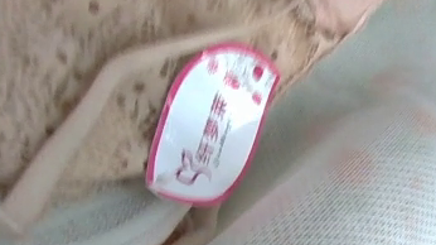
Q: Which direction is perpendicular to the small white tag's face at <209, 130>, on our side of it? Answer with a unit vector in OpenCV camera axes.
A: (0.69, 0.12, -0.71)
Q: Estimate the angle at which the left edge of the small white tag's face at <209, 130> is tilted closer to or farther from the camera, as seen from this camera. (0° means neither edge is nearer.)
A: 44 degrees closer
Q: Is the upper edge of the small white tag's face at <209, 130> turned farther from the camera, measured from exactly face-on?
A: no
